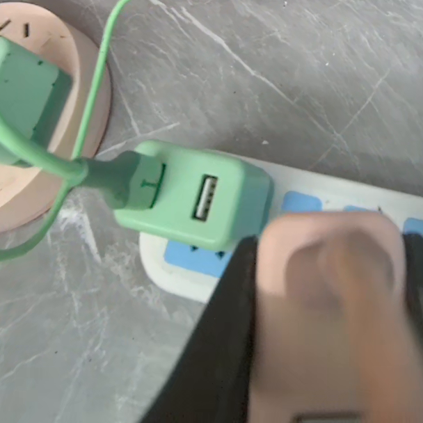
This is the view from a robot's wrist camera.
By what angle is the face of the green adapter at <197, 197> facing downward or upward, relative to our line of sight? upward by 5°
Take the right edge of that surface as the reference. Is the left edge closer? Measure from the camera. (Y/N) N
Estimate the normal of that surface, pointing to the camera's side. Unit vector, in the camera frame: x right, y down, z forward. (-0.25, -0.05, -0.97)
